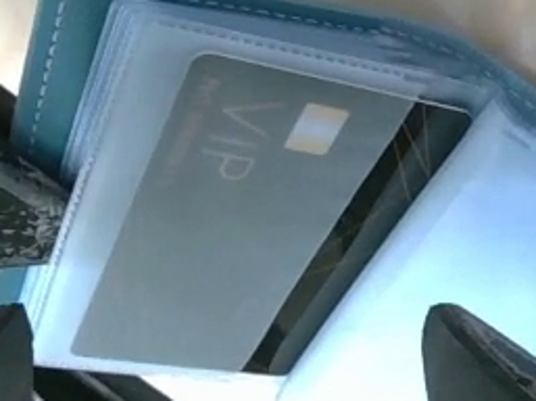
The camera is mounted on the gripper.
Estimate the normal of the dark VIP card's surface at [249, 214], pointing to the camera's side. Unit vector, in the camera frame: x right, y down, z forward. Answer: [0.16, 0.69, -0.70]
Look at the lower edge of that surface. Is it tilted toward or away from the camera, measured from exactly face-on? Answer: Away
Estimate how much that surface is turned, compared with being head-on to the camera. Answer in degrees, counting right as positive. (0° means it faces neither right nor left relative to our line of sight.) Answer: 12
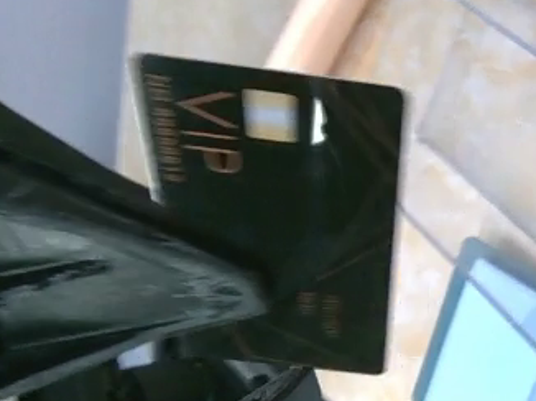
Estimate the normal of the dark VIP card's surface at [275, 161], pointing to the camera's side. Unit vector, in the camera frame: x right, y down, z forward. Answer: [-0.22, 0.56, -0.80]
